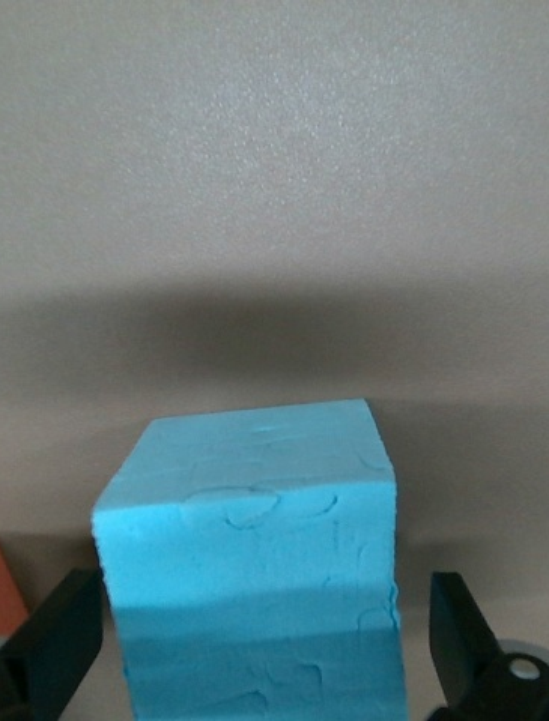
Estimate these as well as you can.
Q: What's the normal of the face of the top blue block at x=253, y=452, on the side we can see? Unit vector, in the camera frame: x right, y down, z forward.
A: x=-0.11, y=-0.98, z=-0.18
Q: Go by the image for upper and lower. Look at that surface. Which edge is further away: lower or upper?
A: the upper edge
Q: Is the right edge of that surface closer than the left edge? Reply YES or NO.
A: YES
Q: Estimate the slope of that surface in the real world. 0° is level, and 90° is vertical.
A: 88°
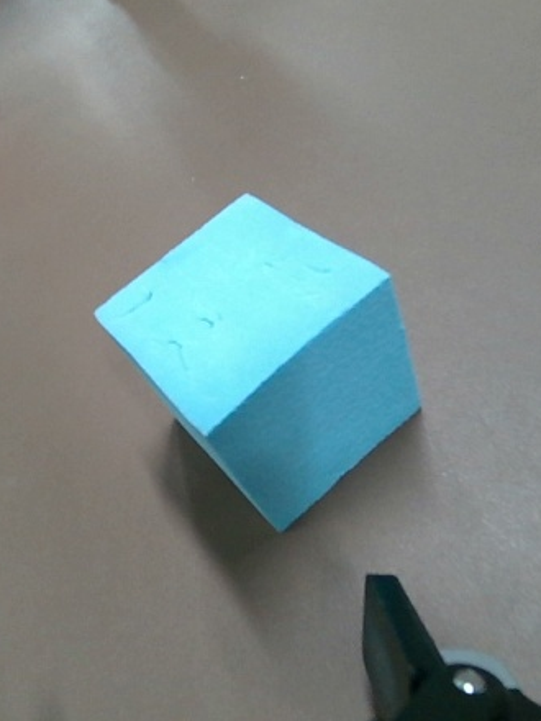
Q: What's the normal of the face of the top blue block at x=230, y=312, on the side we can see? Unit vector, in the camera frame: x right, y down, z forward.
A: x=-0.29, y=-0.58, z=-0.76
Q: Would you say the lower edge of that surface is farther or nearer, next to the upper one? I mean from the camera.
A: nearer
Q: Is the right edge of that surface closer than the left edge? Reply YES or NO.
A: YES
